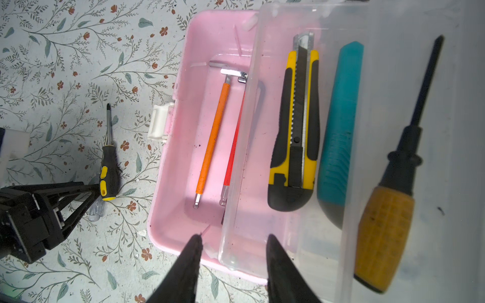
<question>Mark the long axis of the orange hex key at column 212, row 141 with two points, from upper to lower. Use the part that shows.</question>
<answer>column 229, row 75 and column 194, row 208</answer>
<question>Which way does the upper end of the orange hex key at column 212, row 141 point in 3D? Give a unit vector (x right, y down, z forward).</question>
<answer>[0.26, -0.97, 0.04]</answer>
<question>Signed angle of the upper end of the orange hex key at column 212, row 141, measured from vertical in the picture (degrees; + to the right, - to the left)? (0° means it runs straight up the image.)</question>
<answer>15</answer>
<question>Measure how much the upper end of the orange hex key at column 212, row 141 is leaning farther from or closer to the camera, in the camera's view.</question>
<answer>3 deg farther</answer>
